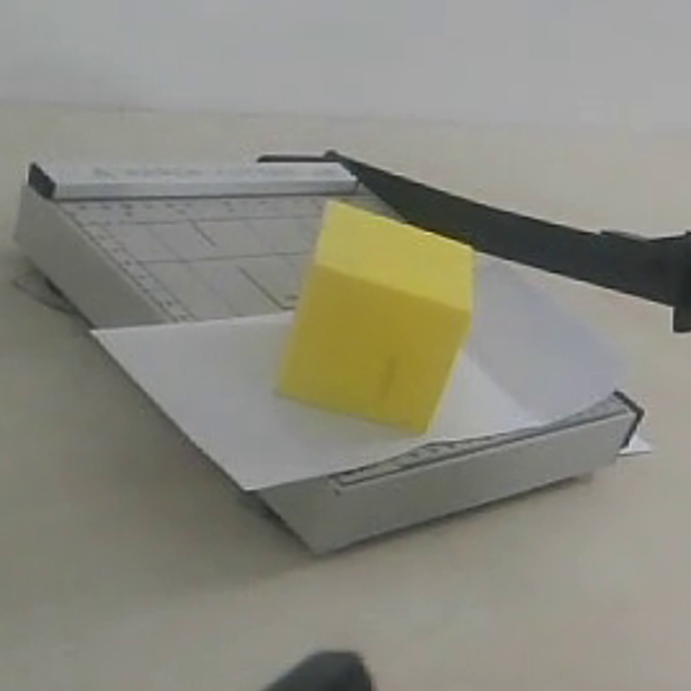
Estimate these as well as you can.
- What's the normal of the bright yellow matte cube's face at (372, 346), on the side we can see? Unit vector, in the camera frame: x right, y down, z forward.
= x=-0.09, y=0.50, z=-0.86
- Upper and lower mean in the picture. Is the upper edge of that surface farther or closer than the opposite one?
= Closer.
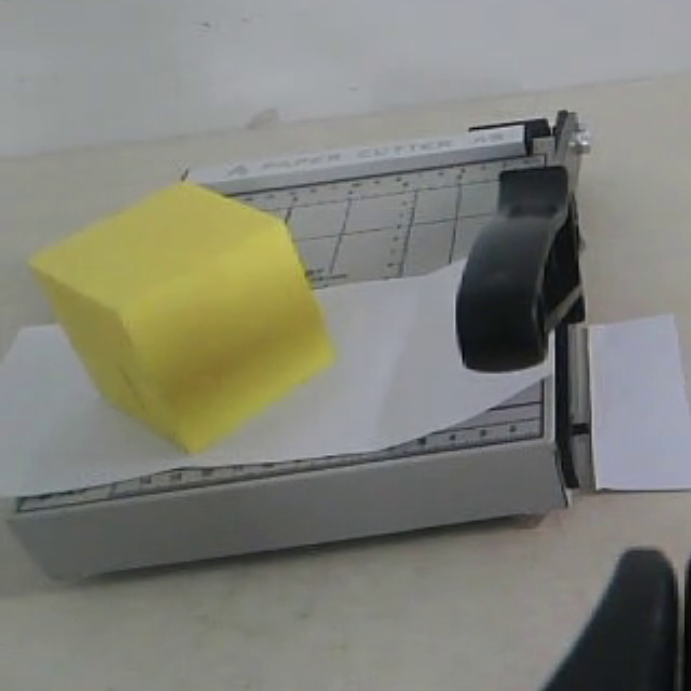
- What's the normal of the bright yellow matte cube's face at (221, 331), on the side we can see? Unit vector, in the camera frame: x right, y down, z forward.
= x=0.59, y=0.32, z=-0.74
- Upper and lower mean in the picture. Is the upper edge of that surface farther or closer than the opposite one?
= Closer.
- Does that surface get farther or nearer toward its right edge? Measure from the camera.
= Farther.
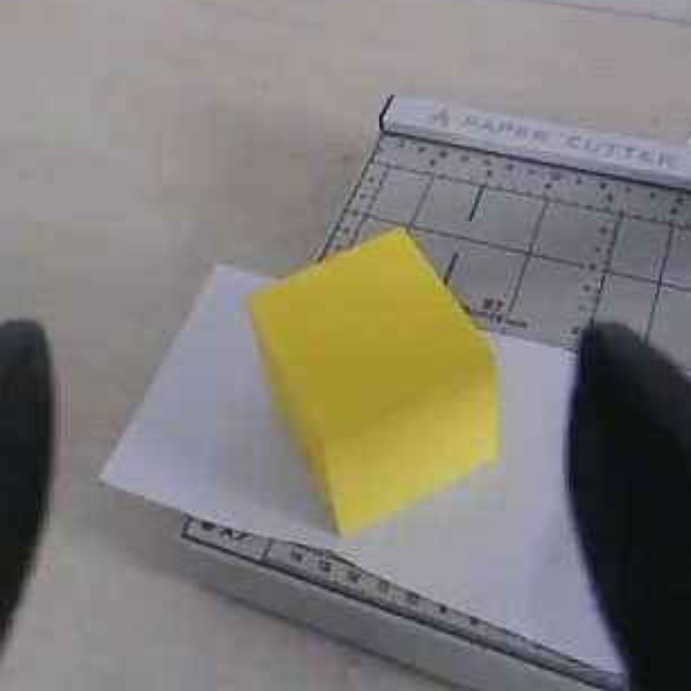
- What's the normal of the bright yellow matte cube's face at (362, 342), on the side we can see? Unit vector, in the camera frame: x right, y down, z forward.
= x=-0.10, y=-0.57, z=-0.82
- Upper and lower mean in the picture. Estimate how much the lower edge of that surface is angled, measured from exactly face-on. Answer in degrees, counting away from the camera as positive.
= -35
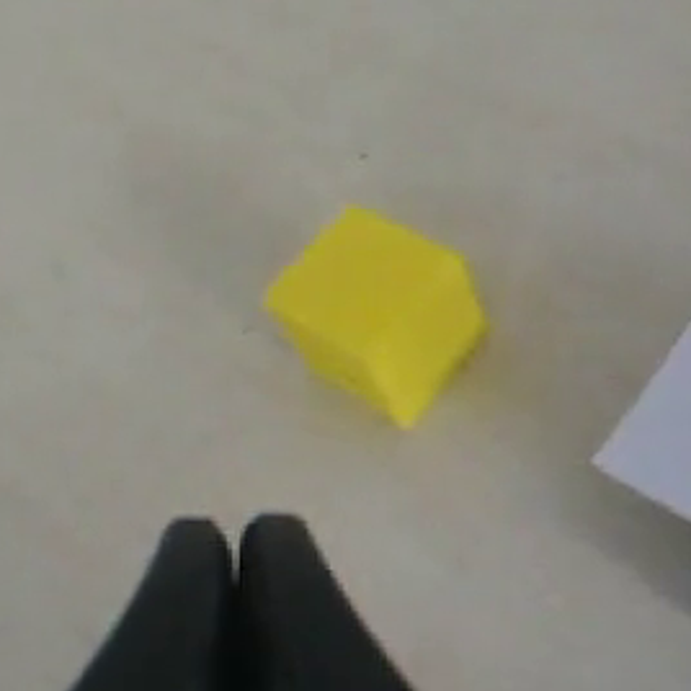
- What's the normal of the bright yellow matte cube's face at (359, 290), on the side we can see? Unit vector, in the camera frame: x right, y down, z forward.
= x=-0.29, y=-0.53, z=-0.80
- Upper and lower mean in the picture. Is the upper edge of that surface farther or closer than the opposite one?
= Farther.
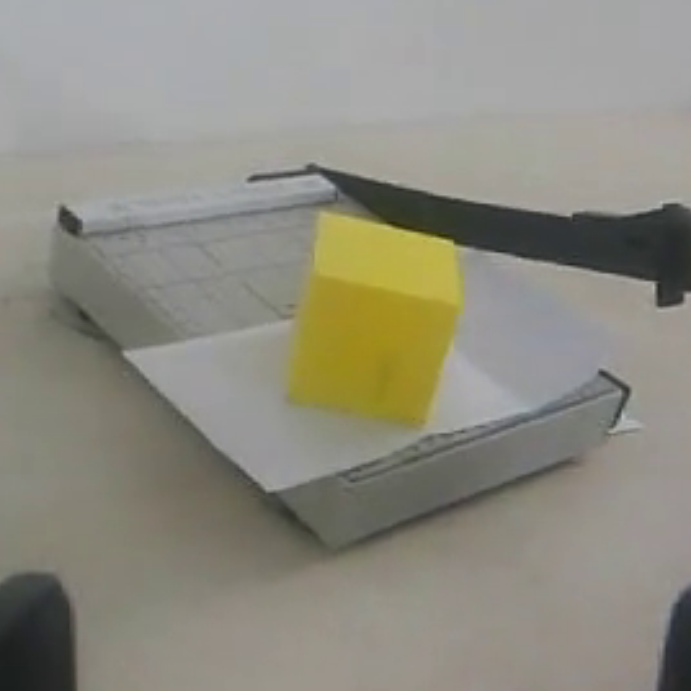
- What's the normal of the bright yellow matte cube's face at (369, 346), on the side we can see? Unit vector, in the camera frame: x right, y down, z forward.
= x=-0.03, y=0.51, z=-0.86
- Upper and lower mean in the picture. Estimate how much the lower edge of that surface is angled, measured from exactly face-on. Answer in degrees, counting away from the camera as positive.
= 31
